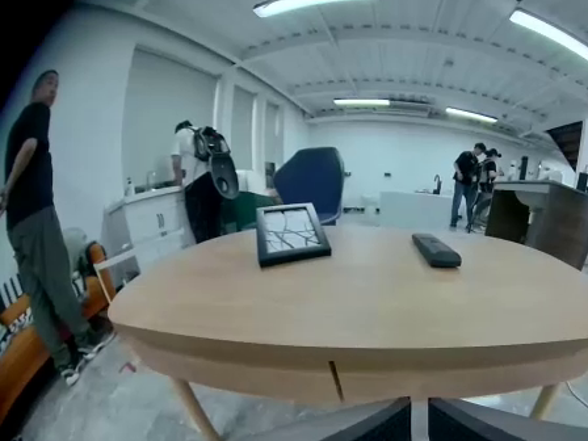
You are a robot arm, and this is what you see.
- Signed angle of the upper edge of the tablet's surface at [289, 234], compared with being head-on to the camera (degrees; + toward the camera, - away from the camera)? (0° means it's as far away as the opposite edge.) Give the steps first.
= Normal (right, down, forward): (-0.06, -0.84, -0.54)
Result: -54
